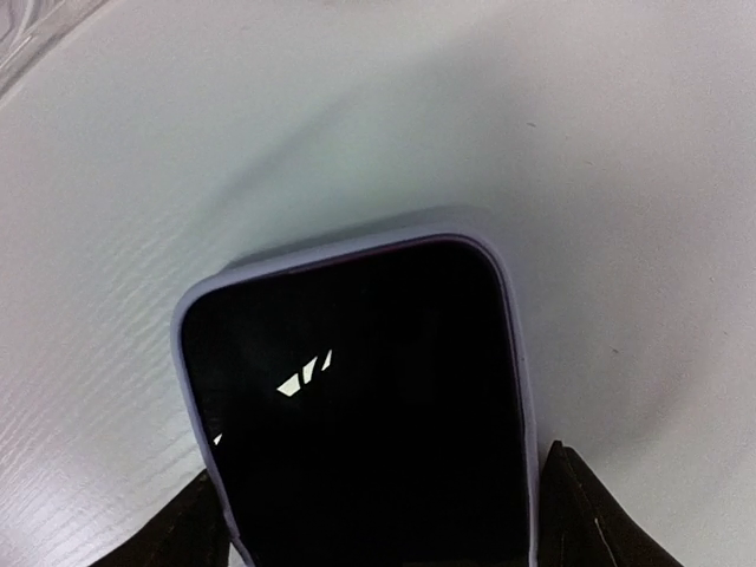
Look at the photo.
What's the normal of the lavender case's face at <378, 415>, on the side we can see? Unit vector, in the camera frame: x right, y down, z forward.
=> (0.04, 0.03, -1.00)
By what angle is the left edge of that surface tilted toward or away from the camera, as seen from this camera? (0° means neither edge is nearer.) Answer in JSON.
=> {"direction": "toward", "degrees": 2}
